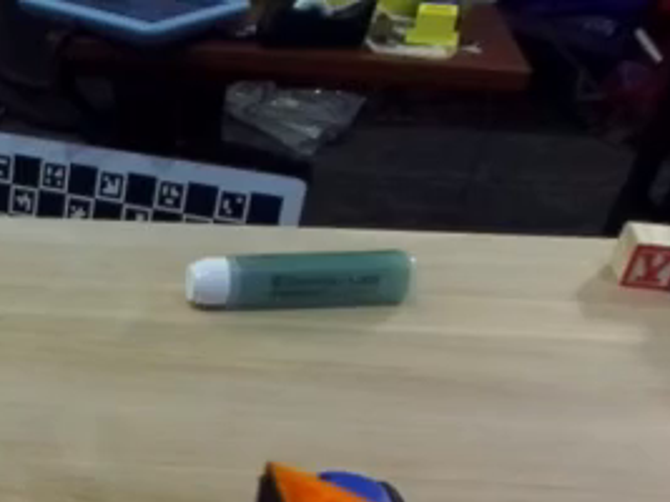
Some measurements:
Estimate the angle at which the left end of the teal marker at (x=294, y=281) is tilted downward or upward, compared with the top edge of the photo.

Downward by 2°

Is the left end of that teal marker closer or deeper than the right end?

Closer

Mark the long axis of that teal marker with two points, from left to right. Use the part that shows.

(x=186, y=285) and (x=409, y=277)

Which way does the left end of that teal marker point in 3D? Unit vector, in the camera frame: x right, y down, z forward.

(-0.91, 0.00, -0.40)

